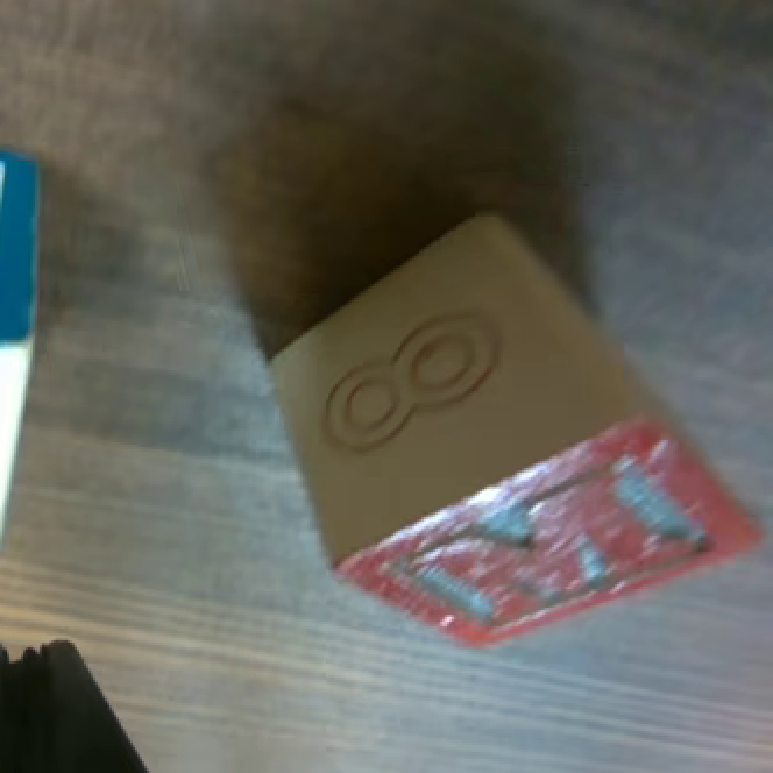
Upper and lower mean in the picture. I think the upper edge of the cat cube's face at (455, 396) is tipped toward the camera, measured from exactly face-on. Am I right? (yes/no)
No
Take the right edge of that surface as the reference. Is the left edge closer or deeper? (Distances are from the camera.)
Deeper
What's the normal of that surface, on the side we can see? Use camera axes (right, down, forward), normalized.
x=-0.50, y=-0.40, z=-0.77
